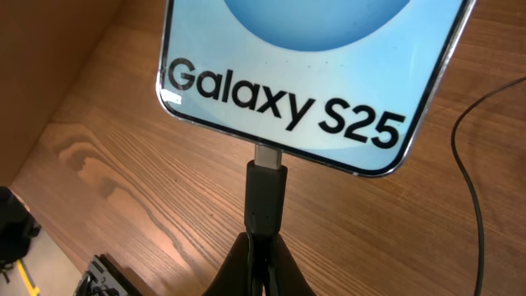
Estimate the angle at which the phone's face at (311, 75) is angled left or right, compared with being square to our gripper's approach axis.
left by 15°
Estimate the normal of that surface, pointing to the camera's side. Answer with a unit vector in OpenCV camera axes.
x=-0.25, y=0.20, z=-0.95
